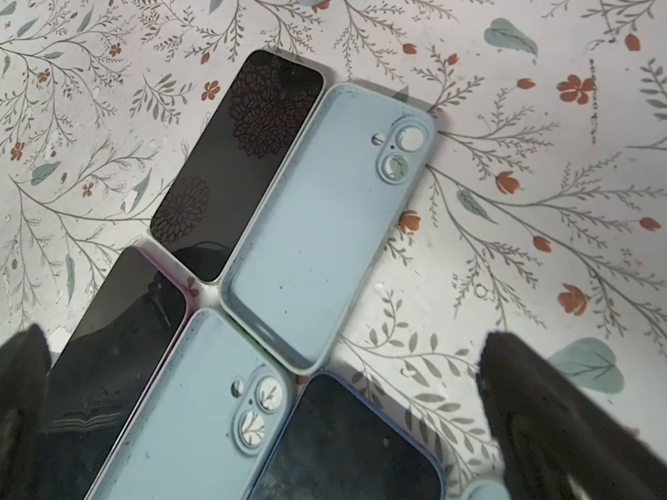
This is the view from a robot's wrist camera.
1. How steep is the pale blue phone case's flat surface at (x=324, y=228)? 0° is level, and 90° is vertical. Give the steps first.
Normal (right, down, forward): x=-0.31, y=-0.19, z=-0.93
Up: x=-0.29, y=-0.19, z=-0.94
Result: 1 degree
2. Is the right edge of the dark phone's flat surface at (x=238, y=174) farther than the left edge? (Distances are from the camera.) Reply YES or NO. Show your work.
Normal (right, down, forward): x=-0.31, y=-0.17, z=-0.93
Result: NO
